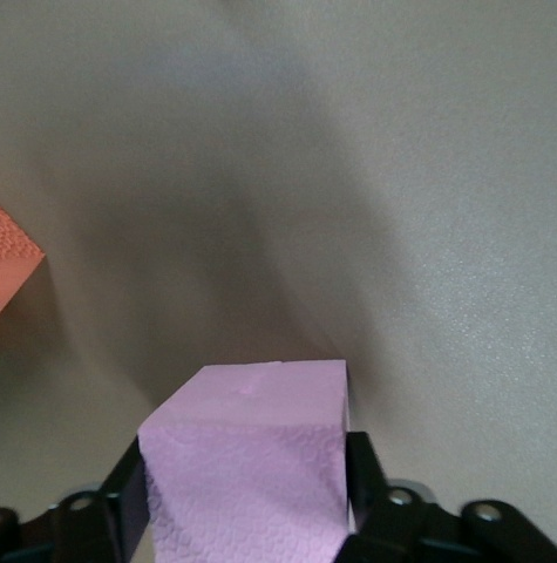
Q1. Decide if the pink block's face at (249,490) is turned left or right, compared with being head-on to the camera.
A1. Left

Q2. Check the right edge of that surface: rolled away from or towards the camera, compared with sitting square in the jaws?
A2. Towards

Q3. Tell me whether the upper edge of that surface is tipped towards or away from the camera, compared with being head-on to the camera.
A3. Towards

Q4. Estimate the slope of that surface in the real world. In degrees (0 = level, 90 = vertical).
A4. 2°

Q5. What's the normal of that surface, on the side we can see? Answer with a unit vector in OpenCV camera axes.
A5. [-0.15, 0.08, -0.99]

